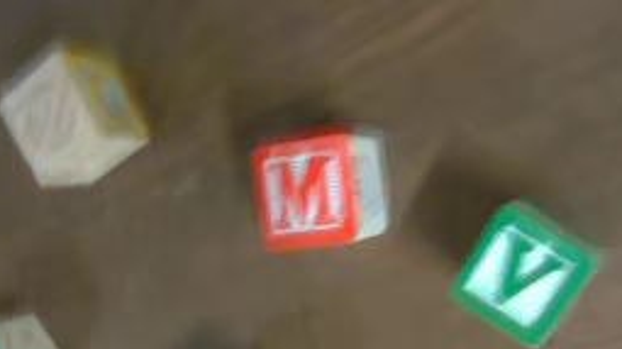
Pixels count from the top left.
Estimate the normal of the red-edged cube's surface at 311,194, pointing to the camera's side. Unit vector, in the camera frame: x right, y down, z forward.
(-0.36, 0.05, -0.93)
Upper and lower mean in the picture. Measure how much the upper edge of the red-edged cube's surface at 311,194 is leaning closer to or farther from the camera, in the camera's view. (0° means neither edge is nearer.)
Closer by 4°
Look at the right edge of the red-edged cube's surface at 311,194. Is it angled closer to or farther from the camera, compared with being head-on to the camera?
Closer
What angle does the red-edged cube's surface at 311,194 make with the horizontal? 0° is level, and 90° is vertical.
1°
